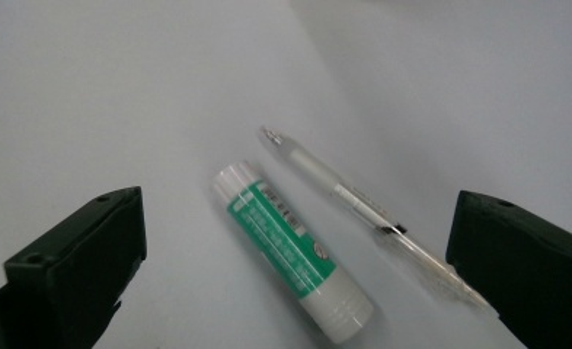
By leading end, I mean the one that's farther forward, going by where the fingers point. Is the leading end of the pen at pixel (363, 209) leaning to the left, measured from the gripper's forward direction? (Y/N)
Y
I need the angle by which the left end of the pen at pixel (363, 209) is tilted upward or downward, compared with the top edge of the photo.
up by 40 degrees
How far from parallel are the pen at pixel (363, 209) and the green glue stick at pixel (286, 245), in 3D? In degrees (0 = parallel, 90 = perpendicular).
9 degrees
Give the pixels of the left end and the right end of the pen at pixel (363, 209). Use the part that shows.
(262, 126) and (493, 316)
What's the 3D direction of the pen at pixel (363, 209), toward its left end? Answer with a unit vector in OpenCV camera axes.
[-0.76, -0.64, 0.13]
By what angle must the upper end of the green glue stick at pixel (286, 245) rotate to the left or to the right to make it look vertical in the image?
turn it right by 40 degrees
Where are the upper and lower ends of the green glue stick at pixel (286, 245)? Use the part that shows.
(224, 169) and (358, 331)
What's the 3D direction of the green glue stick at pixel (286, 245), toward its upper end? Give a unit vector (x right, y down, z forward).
[-0.65, -0.75, 0.15]
